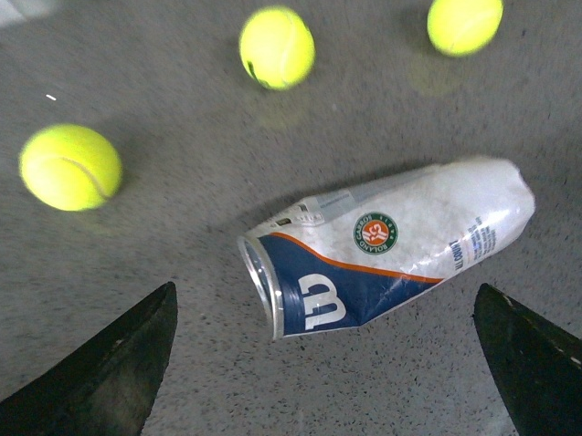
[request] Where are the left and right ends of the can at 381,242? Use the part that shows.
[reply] 255,293 and 527,184
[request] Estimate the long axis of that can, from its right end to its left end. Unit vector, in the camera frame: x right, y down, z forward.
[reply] (-0.93, 0.35, -0.15)
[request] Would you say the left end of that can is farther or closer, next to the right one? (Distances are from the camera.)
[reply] Closer.
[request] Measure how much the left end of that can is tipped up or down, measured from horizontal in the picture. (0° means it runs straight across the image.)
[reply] Down by 22°.
